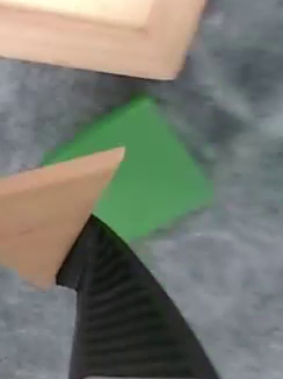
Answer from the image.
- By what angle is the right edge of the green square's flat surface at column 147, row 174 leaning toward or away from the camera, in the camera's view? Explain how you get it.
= Normal (right, down, forward): x=0.18, y=0.54, z=-0.82
Result: Away by 13 degrees.
